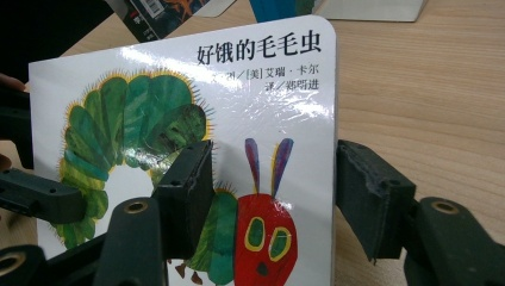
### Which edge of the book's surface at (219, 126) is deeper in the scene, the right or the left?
The left edge

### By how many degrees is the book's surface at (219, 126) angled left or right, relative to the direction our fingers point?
25 degrees left

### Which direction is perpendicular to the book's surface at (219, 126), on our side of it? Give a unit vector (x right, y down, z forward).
(-0.39, -0.05, -0.92)

